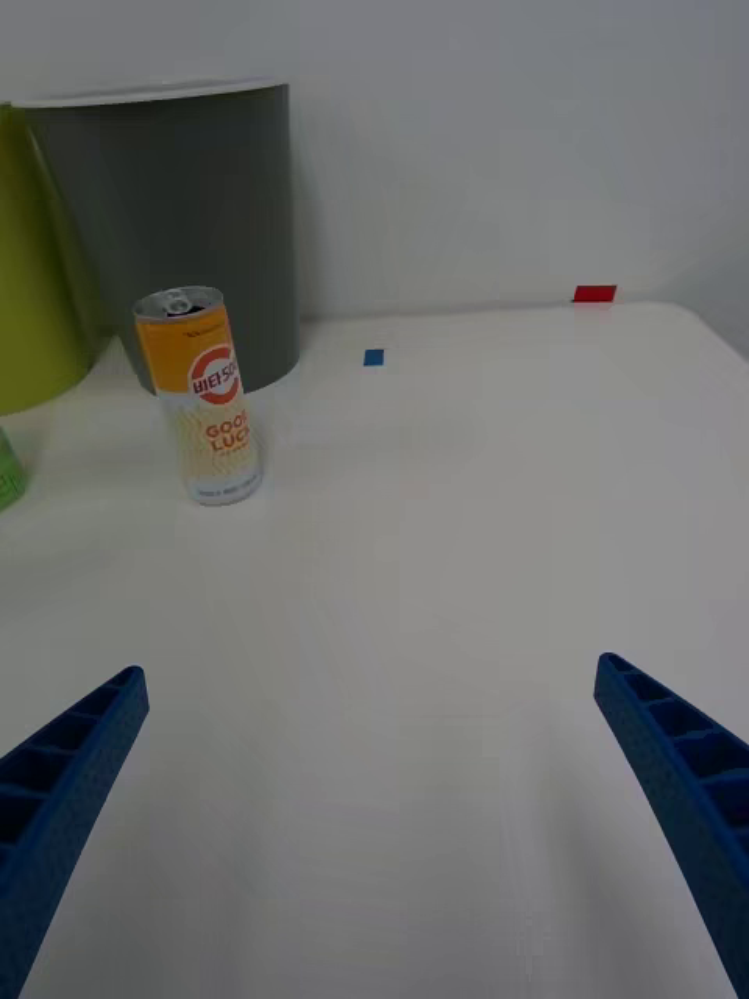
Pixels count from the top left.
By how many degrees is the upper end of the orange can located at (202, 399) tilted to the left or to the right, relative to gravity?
3 degrees left

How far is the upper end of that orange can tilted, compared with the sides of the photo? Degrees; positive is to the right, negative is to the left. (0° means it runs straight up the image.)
-17

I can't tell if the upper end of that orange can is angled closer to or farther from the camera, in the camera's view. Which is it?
closer

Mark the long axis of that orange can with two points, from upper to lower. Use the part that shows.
(167, 289) and (234, 501)

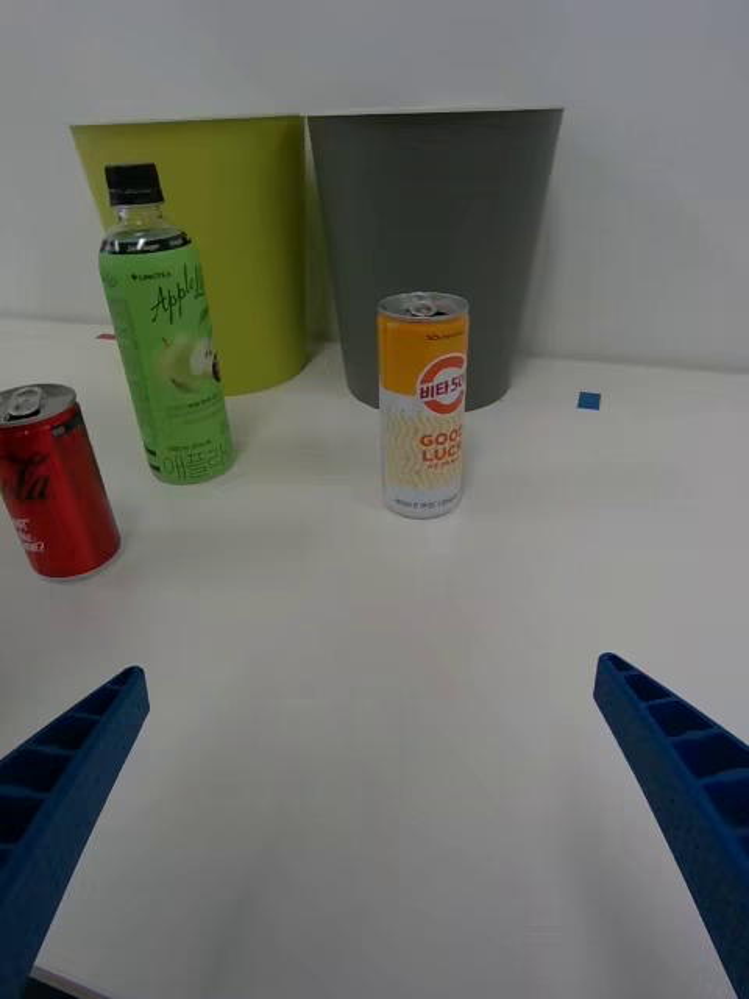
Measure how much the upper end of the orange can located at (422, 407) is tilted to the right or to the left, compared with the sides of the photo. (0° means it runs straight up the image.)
1 degree right

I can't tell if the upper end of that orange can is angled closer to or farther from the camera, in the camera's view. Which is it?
closer

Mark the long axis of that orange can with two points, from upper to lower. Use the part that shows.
(425, 292) and (420, 517)

